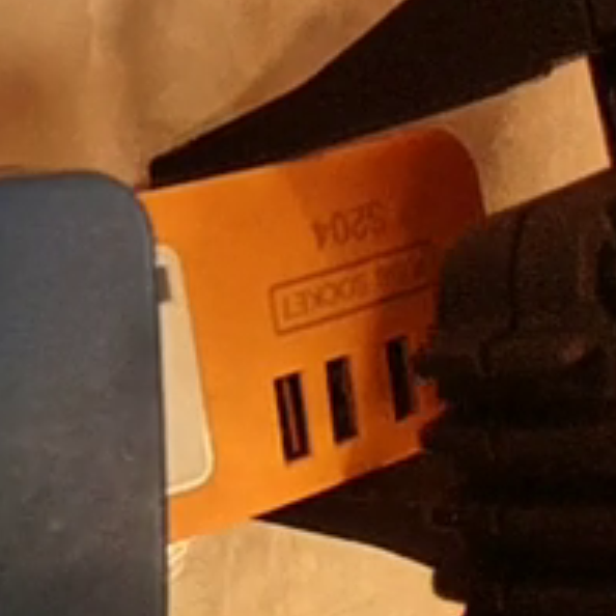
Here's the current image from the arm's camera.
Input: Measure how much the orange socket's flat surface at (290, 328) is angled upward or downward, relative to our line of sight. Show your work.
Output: Normal (right, down, forward): x=0.49, y=0.03, z=-0.87
Result: Down by 3°
